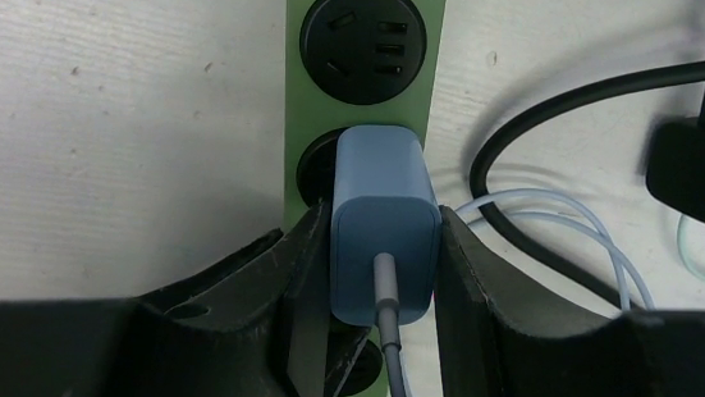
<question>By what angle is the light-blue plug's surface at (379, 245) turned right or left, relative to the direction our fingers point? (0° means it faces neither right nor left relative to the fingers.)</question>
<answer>left by 2 degrees</answer>
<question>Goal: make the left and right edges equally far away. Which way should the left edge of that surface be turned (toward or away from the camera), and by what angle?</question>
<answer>turn it toward the camera by 3 degrees</answer>
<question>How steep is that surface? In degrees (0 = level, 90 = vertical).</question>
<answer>11 degrees</answer>
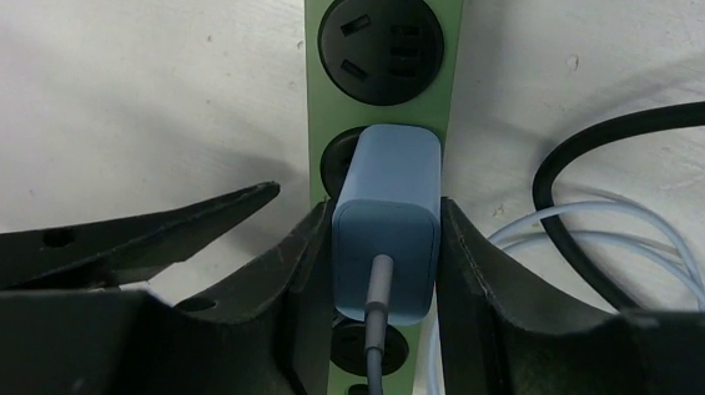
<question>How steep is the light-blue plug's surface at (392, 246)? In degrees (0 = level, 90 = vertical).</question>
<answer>14 degrees</answer>
